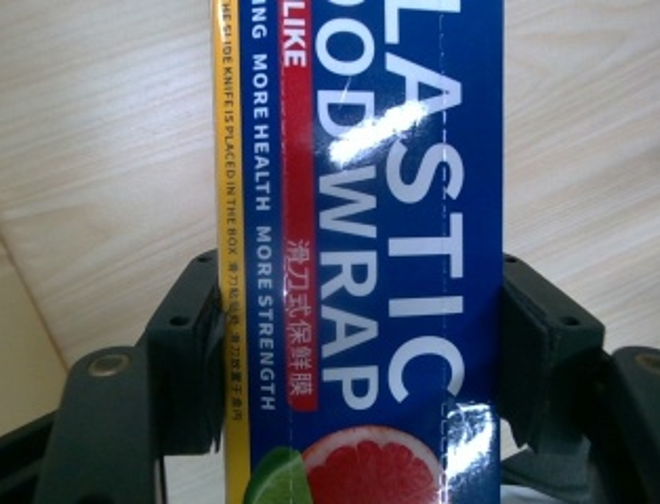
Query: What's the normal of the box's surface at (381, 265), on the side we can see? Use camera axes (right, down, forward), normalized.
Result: [0.12, 0.00, -0.99]
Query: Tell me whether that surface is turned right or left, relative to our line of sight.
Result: right
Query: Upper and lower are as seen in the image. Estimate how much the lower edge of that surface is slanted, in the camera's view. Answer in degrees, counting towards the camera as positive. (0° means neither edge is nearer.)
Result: -2
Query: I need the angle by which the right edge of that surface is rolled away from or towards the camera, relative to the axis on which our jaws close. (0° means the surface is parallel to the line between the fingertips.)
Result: away from the camera by 4°
